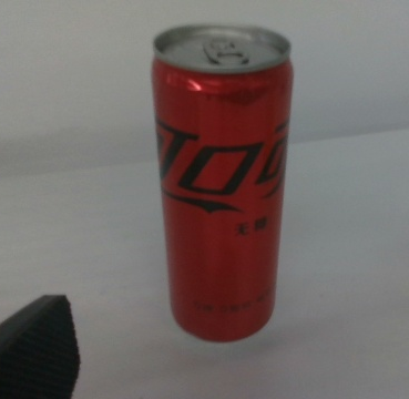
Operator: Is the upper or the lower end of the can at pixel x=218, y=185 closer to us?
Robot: The upper end
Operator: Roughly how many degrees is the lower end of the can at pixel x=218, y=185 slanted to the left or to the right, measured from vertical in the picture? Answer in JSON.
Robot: {"direction": "right", "degrees": 1}
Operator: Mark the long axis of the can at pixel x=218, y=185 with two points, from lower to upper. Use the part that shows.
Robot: x=219, y=342 and x=215, y=24
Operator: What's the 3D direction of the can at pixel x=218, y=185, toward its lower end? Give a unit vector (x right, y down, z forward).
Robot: x=0.03, y=0.84, z=0.55
